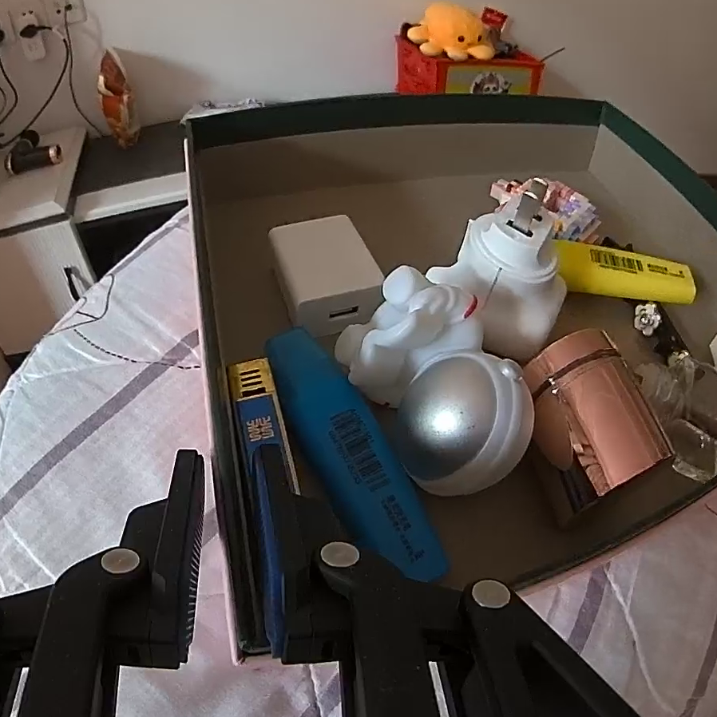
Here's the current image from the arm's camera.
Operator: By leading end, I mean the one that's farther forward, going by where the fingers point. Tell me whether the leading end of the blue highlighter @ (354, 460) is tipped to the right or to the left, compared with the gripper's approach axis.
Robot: To the left.
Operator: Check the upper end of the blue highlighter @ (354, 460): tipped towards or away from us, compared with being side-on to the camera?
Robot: Away from us.
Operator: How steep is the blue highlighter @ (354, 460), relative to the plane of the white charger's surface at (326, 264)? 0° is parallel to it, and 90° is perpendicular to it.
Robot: 5 degrees.
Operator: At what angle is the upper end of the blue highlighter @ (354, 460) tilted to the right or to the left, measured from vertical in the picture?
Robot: 30 degrees to the left.
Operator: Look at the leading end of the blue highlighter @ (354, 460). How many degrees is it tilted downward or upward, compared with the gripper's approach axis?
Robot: 36 degrees upward.
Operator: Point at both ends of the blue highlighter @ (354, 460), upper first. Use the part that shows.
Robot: (278, 333) and (426, 587)
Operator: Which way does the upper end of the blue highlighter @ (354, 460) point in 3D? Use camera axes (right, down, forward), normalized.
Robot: (-0.52, -0.75, 0.41)
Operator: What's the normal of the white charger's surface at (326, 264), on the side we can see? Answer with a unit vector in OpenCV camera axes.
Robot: (0.06, -0.60, -0.80)
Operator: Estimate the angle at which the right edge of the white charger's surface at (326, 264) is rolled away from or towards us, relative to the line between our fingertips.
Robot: 10 degrees towards us.
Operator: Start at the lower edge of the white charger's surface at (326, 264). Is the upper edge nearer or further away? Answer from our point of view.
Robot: Further away.
